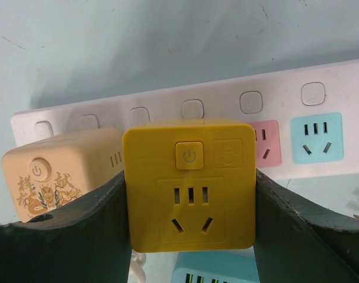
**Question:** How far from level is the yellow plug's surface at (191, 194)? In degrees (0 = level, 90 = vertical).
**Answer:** 11 deg.

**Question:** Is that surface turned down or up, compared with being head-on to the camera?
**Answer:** Down.

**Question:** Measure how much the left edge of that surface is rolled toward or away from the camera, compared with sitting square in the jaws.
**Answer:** 1 deg toward.

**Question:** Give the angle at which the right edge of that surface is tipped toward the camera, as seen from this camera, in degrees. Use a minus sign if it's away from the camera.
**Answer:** 0

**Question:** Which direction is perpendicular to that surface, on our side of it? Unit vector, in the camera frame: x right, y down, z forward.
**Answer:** [-0.05, 0.07, -1.00]

